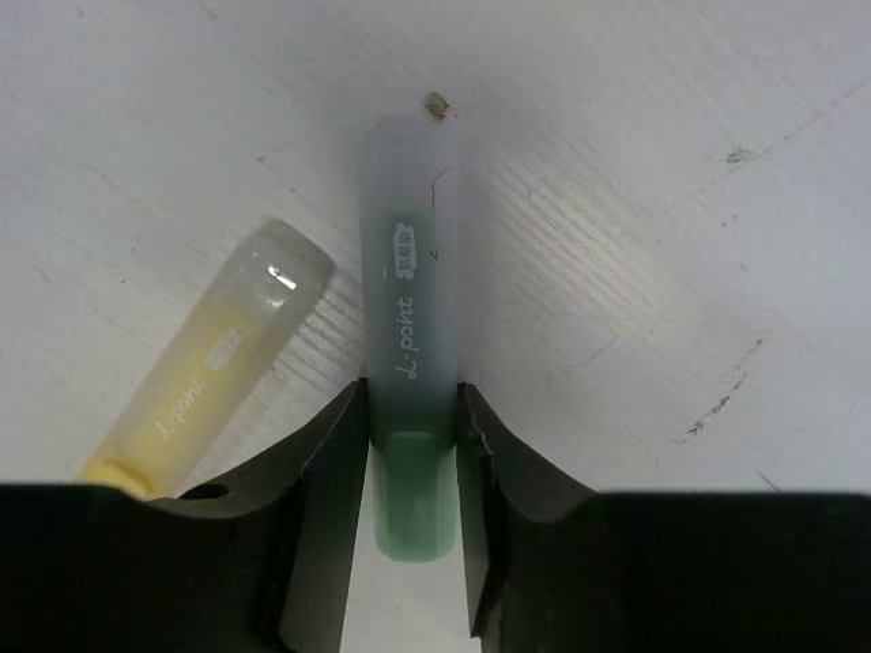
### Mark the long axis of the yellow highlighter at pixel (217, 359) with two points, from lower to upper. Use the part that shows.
(120, 500) and (302, 235)

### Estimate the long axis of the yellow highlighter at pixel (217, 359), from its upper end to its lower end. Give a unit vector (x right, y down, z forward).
(-0.60, 0.79, 0.11)

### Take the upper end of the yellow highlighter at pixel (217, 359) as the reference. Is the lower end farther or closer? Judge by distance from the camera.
Farther.

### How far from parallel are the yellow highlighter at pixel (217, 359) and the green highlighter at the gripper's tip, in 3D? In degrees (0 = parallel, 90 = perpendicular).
37°.

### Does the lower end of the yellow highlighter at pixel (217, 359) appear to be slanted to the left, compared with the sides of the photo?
Yep.

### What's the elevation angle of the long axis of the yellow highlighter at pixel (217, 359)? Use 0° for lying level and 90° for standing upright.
10°.

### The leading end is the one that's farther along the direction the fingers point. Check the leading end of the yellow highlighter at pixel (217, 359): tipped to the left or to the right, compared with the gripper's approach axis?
Right.

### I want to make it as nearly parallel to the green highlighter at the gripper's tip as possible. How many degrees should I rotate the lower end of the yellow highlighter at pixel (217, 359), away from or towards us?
Turn it 5° towards us.

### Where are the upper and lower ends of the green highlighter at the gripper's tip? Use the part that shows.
(409, 120) and (414, 561)

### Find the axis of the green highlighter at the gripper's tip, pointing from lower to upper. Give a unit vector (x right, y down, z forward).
(0.00, -0.97, -0.26)

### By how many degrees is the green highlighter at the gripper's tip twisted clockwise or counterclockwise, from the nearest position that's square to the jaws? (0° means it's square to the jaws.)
1° CCW.

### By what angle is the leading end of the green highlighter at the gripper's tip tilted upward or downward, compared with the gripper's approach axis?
55° up.

